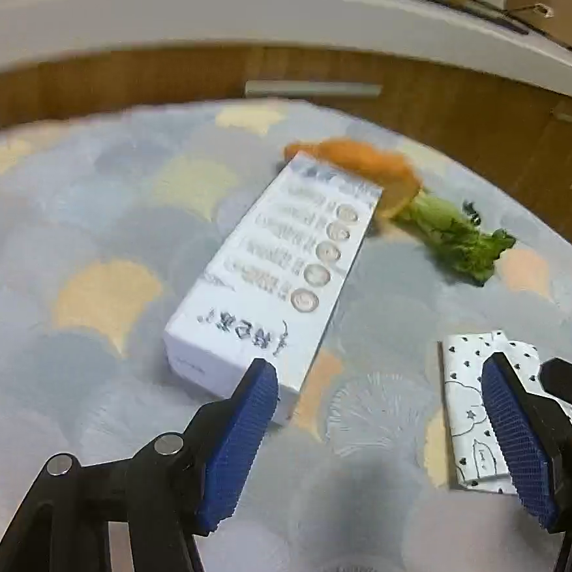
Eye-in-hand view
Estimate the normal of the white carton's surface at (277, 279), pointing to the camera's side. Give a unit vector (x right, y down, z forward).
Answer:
[0.15, -0.61, -0.78]
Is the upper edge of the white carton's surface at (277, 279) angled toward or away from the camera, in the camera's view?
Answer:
away from the camera
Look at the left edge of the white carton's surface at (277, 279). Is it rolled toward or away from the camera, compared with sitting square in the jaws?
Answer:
toward the camera
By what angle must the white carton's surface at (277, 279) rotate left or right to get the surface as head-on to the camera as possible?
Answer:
turn it left by 10°
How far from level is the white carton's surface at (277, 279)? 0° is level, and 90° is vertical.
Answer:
2°
